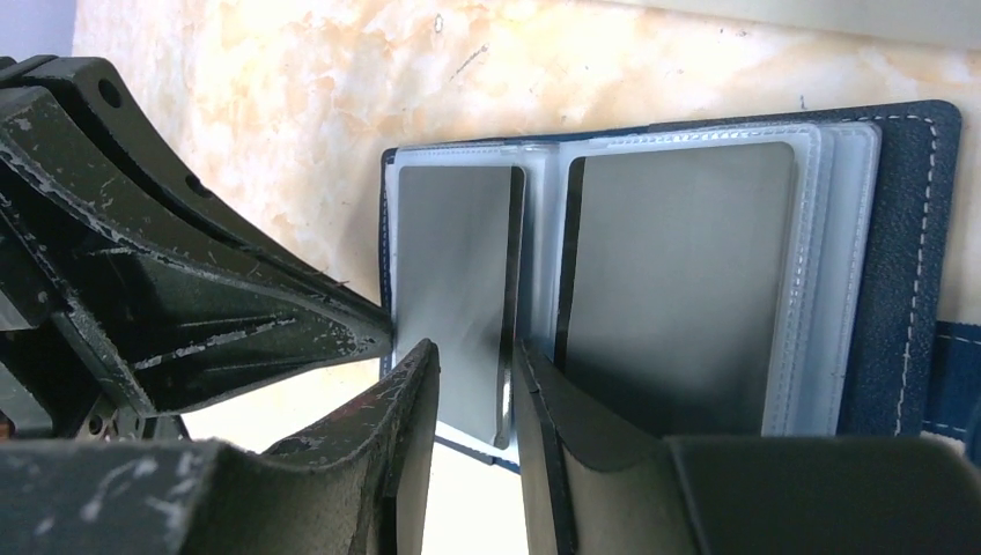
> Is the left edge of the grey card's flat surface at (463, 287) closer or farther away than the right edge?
farther away
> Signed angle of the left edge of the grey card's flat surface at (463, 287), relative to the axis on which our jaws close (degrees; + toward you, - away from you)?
-42
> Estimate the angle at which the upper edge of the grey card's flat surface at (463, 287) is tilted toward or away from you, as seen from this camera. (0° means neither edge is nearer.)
8 deg toward
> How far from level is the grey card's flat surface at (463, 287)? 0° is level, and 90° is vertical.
5 deg
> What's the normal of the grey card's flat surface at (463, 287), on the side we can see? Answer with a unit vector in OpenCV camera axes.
x=-0.67, y=0.08, z=-0.74
